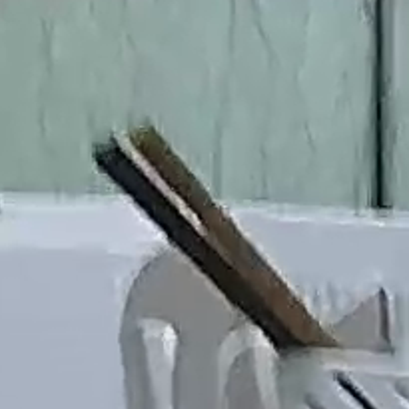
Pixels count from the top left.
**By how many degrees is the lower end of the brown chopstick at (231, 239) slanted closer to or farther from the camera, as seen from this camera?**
farther from the camera by 24°

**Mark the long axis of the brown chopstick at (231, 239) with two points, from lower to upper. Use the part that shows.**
(326, 350) and (136, 128)

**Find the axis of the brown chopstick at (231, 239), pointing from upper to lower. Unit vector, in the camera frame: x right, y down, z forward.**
(0.60, 0.70, 0.37)

